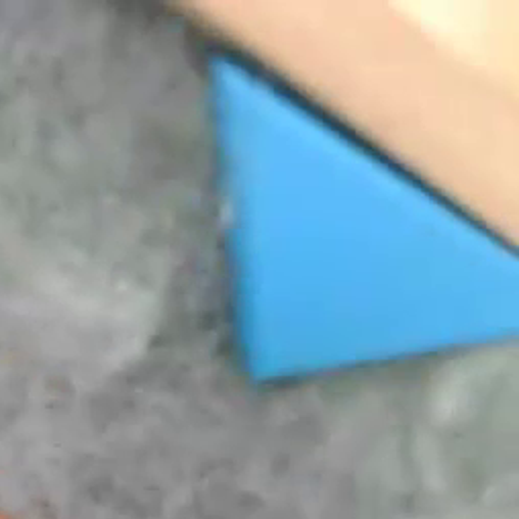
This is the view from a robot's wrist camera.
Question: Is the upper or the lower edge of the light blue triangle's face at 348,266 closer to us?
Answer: upper

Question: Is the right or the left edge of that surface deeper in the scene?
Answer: right

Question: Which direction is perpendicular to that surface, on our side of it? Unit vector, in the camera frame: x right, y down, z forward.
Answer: (0.33, 0.27, -0.91)

